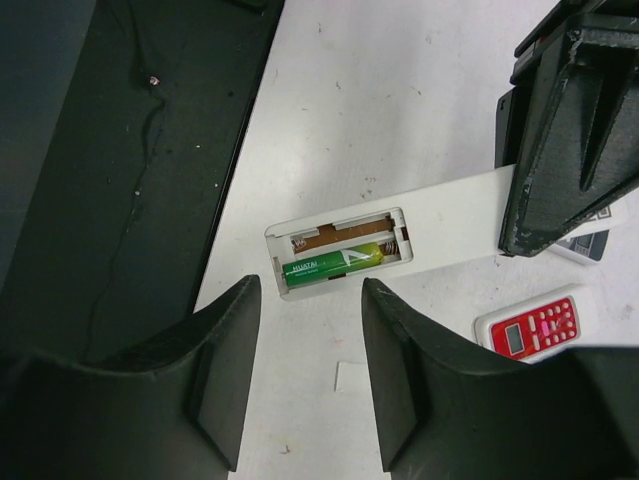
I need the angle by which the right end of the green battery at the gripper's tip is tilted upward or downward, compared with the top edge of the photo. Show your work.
Ends: right (383, 251); left (284, 277)
Result: up by 14 degrees
